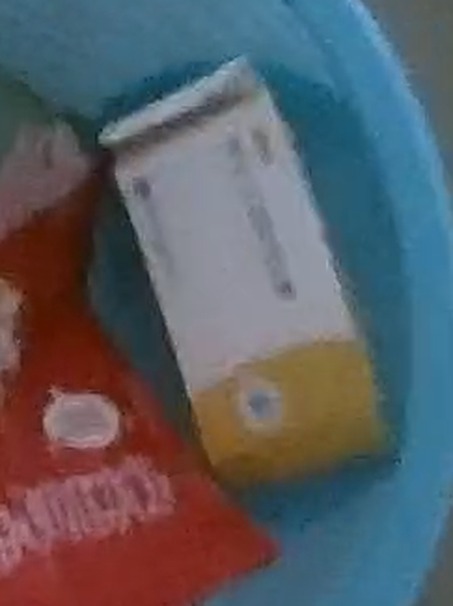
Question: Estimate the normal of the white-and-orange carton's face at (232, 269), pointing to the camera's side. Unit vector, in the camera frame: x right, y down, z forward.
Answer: [-0.26, -0.08, -0.96]

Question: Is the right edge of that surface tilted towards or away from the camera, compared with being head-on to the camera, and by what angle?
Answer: 15° towards

